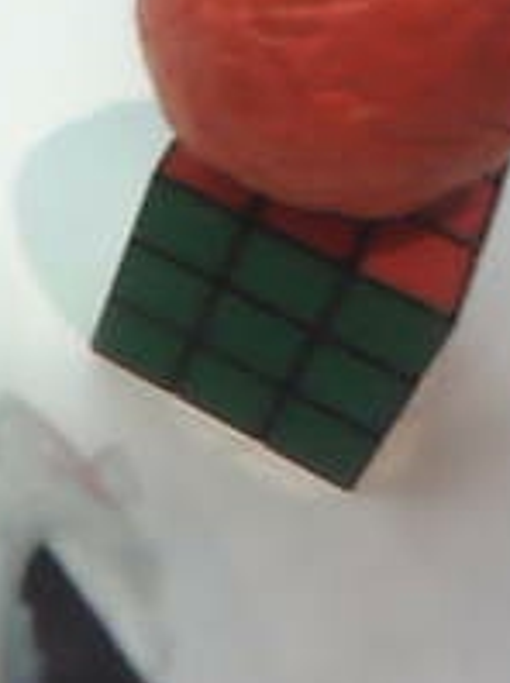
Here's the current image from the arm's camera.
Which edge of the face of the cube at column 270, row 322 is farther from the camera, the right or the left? left
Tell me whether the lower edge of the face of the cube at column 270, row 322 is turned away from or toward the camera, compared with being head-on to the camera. away
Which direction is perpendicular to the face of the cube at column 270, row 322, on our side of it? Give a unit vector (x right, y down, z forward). x=-0.34, y=0.67, z=-0.66
